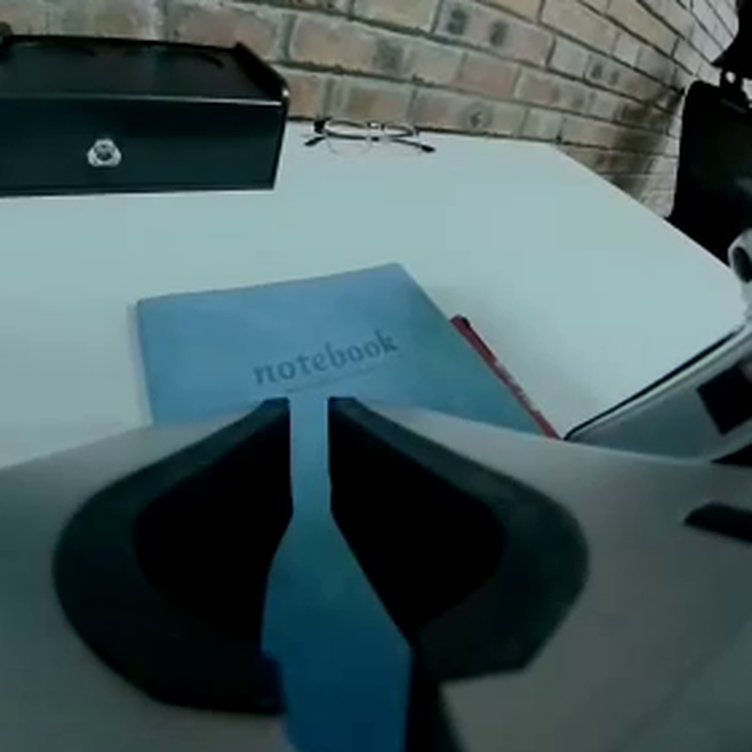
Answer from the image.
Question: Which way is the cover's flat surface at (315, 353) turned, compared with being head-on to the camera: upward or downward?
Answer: Up

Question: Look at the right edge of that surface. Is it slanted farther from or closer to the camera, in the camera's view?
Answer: Farther

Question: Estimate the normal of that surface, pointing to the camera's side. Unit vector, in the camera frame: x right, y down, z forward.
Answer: x=0.30, y=-0.56, z=-0.77

